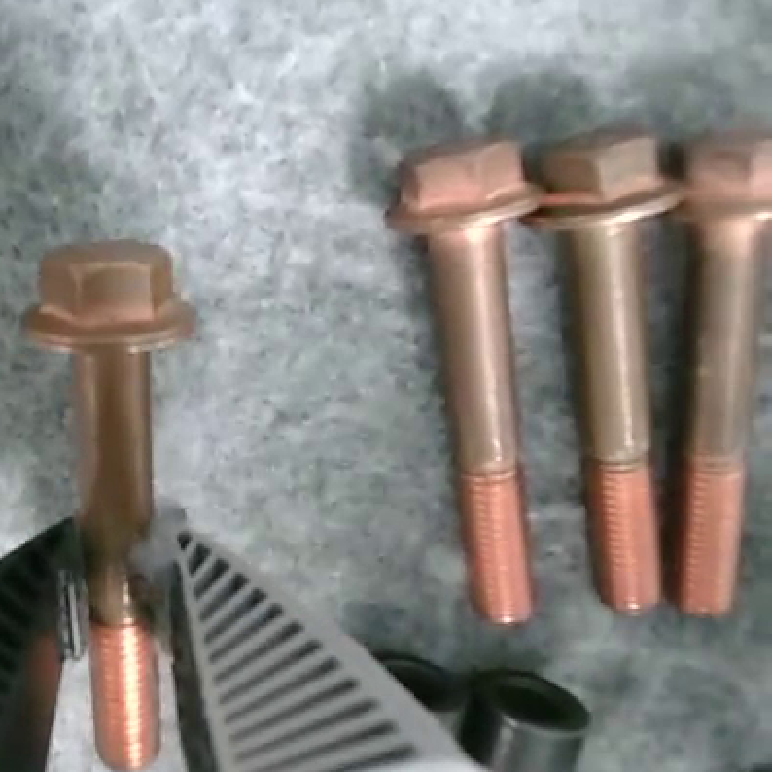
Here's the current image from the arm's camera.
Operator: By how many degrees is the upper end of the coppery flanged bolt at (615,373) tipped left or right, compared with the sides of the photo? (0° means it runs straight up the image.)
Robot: left by 4°
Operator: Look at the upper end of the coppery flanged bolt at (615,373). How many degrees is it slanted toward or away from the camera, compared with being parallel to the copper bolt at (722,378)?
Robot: toward the camera by 3°
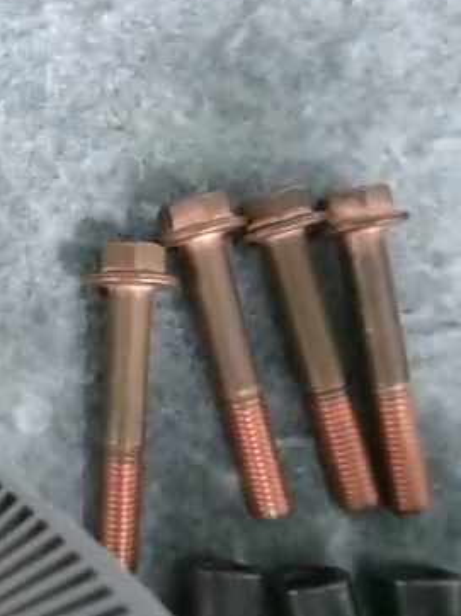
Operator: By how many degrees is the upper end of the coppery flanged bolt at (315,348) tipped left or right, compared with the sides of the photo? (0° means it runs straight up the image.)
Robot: left by 15°
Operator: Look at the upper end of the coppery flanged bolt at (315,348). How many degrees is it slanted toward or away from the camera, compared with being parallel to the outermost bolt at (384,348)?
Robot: toward the camera by 3°
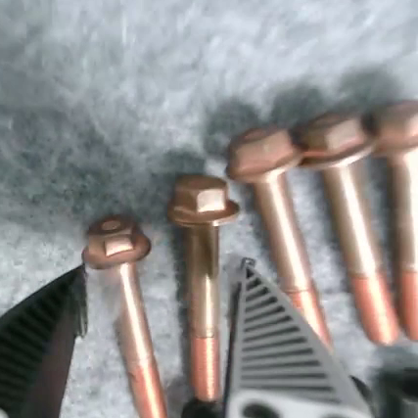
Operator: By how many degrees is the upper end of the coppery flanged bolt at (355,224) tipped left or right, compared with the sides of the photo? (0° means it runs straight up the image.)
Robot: left by 15°
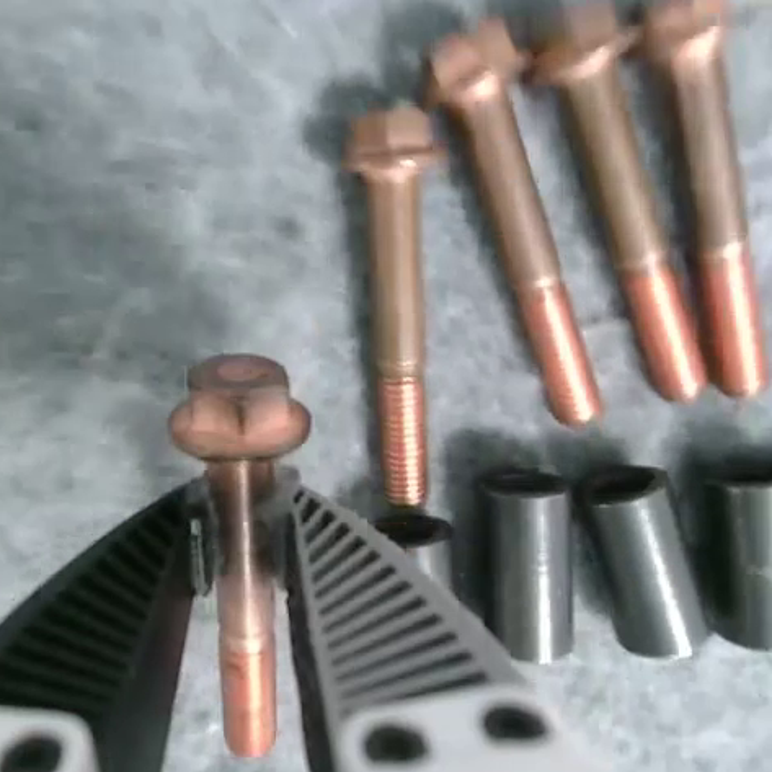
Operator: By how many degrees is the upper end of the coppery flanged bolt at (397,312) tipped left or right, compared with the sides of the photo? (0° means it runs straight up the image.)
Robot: left by 2°
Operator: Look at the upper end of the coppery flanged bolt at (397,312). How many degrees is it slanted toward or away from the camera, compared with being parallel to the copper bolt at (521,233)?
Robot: away from the camera by 2°
